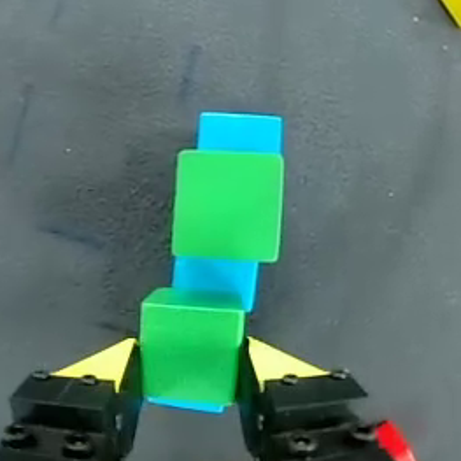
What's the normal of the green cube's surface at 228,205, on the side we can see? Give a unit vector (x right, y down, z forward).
[-0.03, 0.04, -1.00]
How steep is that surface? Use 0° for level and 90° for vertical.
2 deg
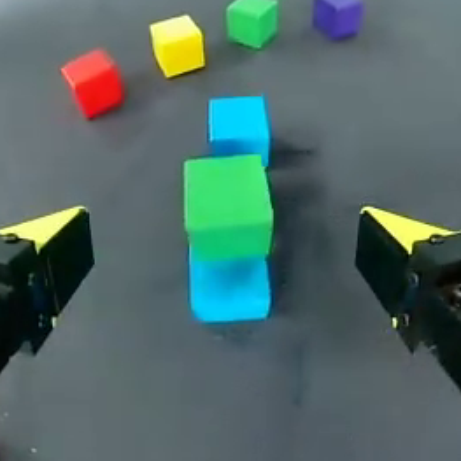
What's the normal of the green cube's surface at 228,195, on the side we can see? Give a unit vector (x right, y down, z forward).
[-0.08, -0.42, -0.90]
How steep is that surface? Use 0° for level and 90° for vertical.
2 deg
